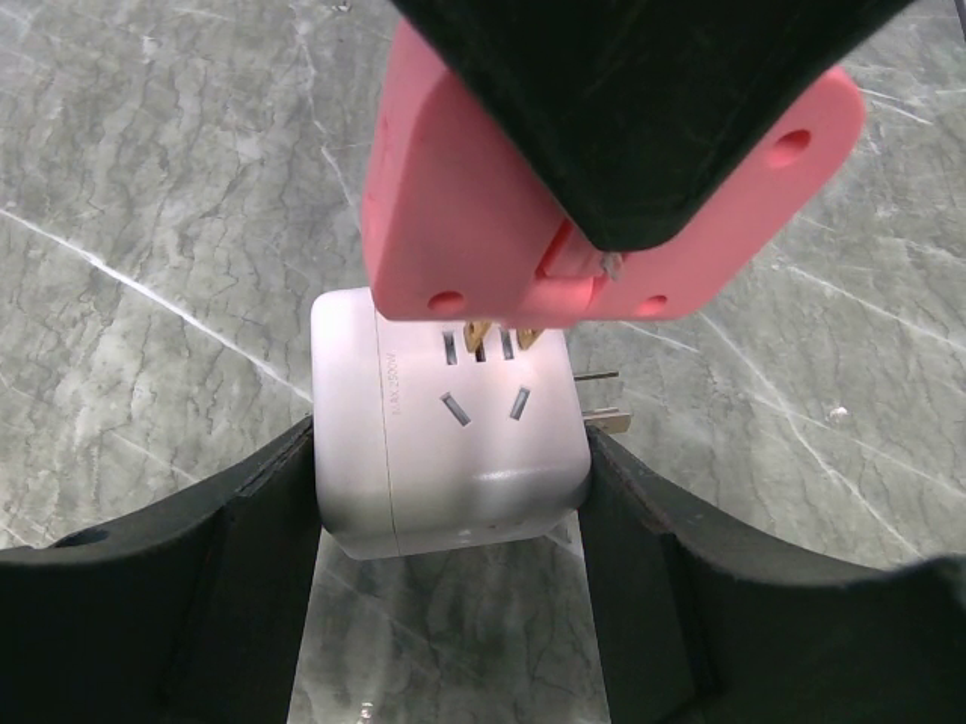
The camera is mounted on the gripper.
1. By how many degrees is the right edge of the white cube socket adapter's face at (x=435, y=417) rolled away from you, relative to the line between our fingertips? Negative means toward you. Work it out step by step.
Normal (right, down, forward): [0.09, -0.41, -0.91]
Line between the fingertips: [1.00, 0.01, 0.00]
Result: 5
